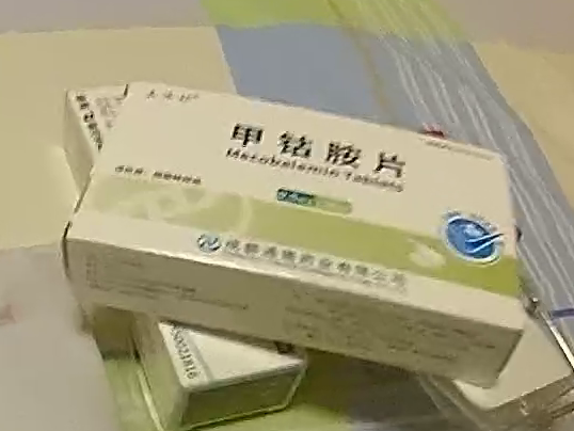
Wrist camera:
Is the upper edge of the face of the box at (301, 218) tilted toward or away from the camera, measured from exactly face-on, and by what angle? away by 45°
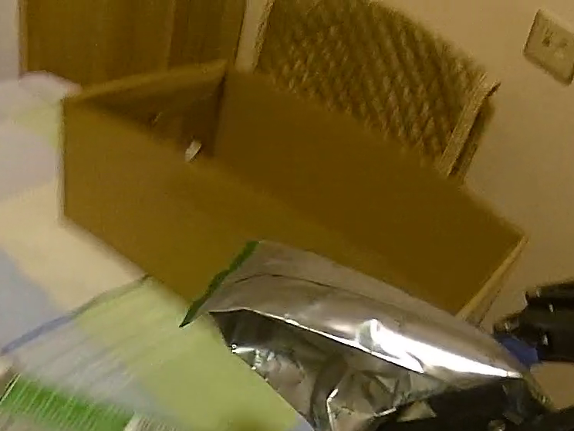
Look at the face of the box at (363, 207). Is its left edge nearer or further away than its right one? further away
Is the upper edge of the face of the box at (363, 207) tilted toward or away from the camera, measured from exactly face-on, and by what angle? toward by 16°
